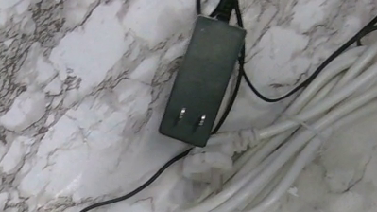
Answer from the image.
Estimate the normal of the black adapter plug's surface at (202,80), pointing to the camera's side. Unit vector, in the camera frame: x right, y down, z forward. (0.14, -0.10, -0.98)
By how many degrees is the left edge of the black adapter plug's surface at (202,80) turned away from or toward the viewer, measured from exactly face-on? toward by 10°
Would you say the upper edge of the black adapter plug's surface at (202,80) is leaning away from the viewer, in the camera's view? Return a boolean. true
